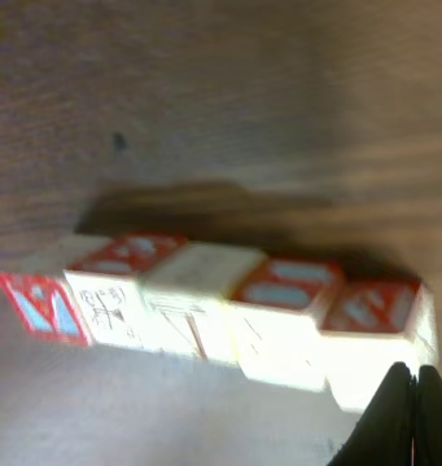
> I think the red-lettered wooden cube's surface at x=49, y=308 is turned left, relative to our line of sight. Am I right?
yes
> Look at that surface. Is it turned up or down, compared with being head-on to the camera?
down
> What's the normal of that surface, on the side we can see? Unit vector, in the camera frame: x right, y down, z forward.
[-0.54, 0.45, -0.71]
